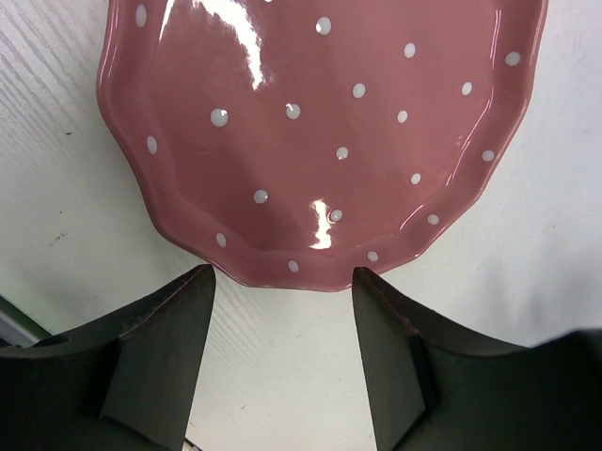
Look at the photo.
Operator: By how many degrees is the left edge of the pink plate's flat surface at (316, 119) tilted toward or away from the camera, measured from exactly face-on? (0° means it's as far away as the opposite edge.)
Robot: 25° toward
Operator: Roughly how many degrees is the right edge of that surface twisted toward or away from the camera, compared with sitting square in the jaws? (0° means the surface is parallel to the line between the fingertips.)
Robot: 22° away
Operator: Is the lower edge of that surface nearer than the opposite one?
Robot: No
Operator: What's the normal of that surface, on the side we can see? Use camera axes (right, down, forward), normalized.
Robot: x=0.37, y=0.45, z=-0.81
